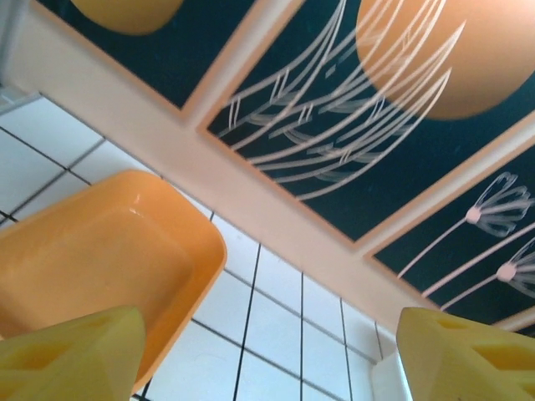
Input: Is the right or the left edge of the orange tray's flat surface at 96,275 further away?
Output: the right edge
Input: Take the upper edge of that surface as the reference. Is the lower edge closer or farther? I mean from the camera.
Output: closer
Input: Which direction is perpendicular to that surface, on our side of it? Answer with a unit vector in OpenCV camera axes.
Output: x=0.62, y=-0.61, z=-0.50
